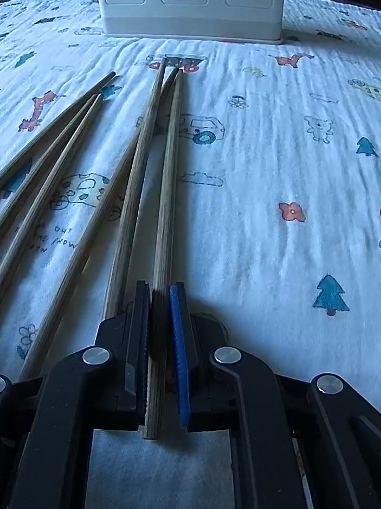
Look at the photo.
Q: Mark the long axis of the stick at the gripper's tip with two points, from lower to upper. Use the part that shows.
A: column 149, row 439 and column 175, row 77
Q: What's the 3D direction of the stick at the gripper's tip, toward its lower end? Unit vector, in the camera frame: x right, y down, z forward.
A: [-0.01, 0.85, -0.52]
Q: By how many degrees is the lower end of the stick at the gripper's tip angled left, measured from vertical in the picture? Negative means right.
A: 4
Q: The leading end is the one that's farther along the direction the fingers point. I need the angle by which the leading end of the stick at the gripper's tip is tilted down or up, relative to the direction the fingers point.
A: 36° up.
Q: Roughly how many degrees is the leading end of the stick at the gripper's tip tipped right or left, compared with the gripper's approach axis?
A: 5° right.
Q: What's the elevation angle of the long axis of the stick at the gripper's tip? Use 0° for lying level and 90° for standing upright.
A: 1°.
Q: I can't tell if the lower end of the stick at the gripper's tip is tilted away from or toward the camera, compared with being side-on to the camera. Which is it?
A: Toward.
